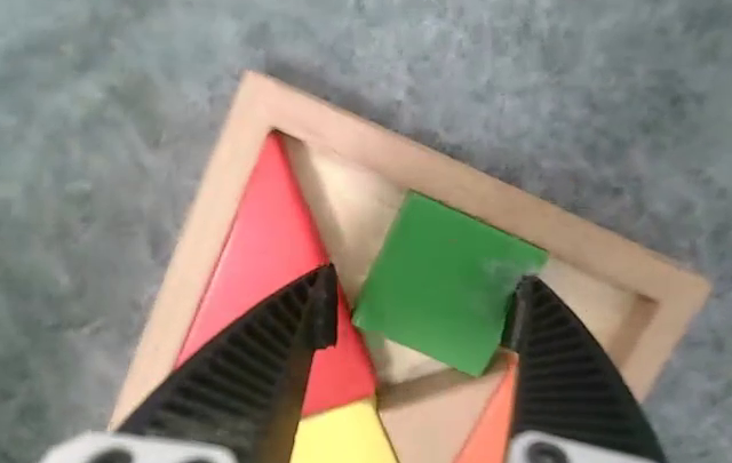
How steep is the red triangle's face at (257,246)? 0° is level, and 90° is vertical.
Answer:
1°.
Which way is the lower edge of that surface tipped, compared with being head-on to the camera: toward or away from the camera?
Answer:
Away.
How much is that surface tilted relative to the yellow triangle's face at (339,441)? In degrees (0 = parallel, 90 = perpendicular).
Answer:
3°.
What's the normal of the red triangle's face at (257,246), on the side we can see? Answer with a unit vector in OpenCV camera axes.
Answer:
(-0.05, 0.22, -0.97)
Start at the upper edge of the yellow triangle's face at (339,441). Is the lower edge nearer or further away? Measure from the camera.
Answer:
Further away.
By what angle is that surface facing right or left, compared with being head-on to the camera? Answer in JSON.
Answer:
{"direction": "left", "degrees": 6}
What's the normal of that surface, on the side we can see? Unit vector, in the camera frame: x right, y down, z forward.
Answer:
(-0.04, 0.27, -0.96)
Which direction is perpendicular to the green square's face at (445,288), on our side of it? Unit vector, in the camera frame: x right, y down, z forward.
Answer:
(-0.06, 0.23, -0.97)
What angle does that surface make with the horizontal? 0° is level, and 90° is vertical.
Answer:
1°.
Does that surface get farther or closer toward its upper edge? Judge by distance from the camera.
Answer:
Closer.
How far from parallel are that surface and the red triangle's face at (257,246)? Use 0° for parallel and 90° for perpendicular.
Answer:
1°.
